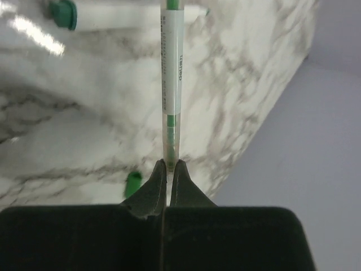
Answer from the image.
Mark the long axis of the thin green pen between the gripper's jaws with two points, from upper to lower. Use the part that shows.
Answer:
[173, 0] and [171, 172]
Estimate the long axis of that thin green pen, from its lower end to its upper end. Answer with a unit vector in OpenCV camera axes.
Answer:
x=0.03, y=-0.85, z=-0.53
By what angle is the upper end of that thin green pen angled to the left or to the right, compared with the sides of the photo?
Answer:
1 degree right
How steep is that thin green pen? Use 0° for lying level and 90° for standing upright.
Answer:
7 degrees
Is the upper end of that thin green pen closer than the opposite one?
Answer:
yep
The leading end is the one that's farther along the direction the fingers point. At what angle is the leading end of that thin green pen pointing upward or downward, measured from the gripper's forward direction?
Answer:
72 degrees up
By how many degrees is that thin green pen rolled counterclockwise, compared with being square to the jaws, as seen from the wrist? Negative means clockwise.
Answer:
-3
